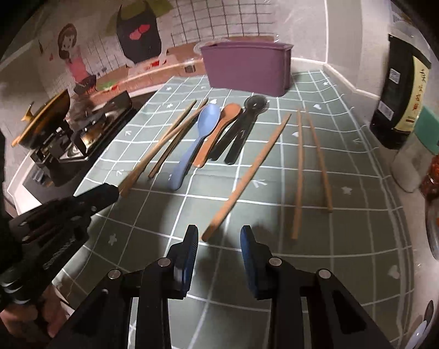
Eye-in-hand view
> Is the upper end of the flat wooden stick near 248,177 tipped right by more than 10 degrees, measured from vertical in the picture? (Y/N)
Y
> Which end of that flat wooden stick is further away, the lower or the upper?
Upper.
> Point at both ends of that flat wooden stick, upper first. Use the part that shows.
290,113 and 202,240
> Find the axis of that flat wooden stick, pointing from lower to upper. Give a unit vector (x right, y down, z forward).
(0.56, -0.68, 0.48)
